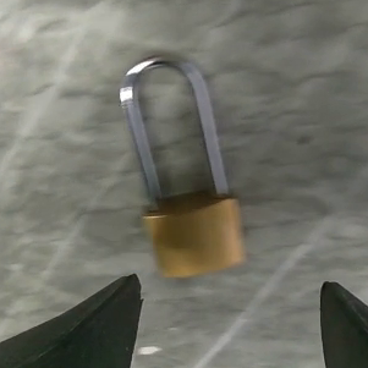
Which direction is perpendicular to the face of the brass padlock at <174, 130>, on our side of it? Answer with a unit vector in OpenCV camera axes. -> x=0.08, y=0.49, z=-0.87
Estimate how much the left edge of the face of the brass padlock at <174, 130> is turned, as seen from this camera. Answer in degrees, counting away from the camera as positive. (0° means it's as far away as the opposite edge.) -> -4
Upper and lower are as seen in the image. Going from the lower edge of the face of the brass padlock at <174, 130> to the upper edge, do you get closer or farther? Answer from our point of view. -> closer
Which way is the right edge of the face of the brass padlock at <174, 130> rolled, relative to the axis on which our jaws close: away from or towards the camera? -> away from the camera
